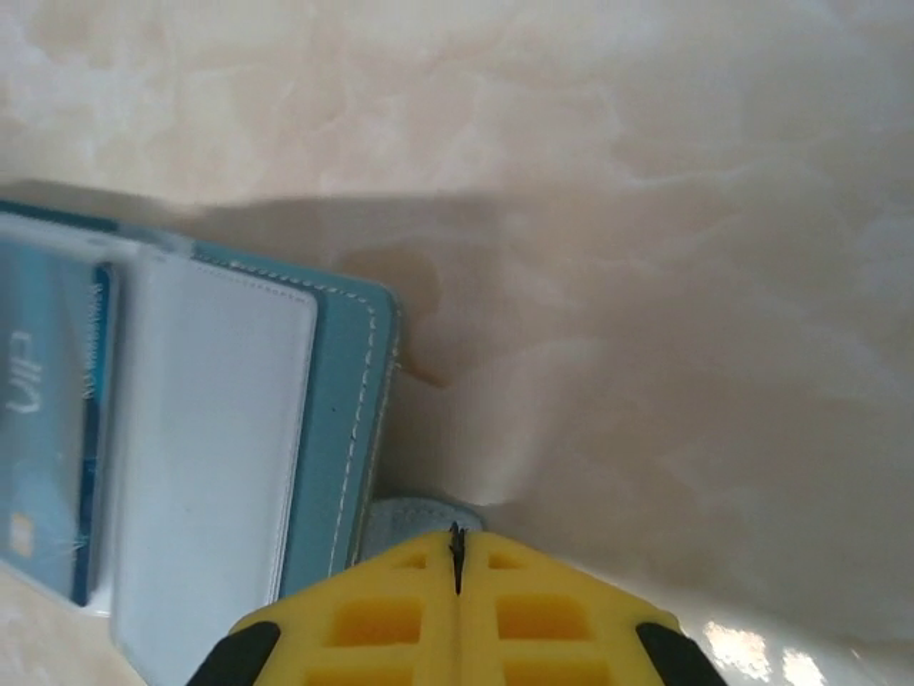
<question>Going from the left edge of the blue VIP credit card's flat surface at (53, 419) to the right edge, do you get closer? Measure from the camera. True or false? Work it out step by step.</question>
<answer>Normal (right, down, forward): [-0.41, 0.08, -0.91]
Result: True.</answer>
